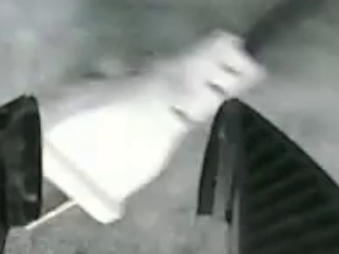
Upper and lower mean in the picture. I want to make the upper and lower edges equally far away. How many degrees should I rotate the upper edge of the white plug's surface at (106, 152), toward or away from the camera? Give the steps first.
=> Normal (right, down, forward): [0.04, 0.37, -0.93]
Result: Turn it away from the camera by 24 degrees
